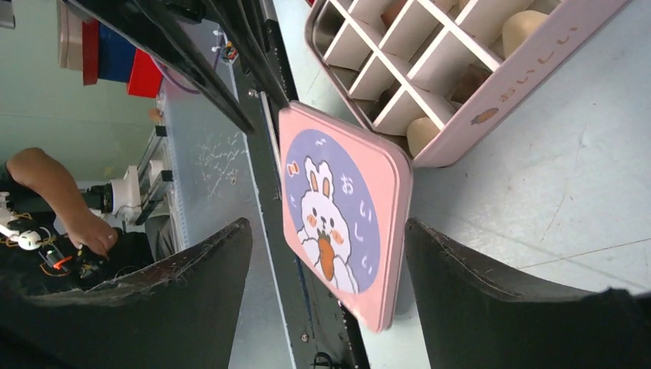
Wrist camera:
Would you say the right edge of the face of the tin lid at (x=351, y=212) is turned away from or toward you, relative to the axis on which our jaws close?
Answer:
Toward
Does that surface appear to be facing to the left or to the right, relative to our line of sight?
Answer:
Left
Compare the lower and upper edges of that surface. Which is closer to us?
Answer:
Upper
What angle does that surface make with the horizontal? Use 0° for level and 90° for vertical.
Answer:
17°
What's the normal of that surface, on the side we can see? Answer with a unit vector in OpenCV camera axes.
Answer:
(-0.84, 0.25, -0.49)
